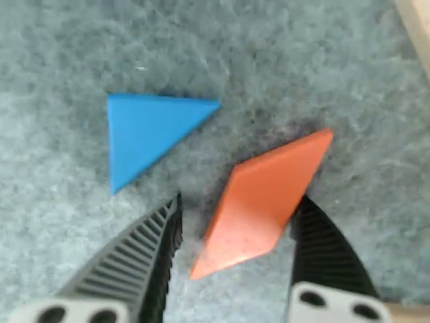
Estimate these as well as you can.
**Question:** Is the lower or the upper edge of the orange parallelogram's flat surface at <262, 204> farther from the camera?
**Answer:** Lower

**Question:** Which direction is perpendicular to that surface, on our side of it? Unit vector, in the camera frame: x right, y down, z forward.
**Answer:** [0.01, 0.46, -0.89]

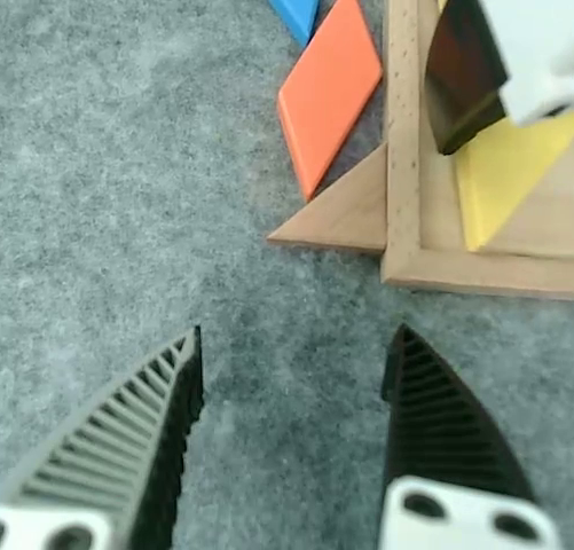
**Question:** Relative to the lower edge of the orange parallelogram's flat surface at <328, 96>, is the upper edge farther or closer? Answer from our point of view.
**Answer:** Farther

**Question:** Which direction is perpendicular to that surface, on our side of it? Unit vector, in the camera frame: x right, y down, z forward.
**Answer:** [0.05, -0.15, -0.99]

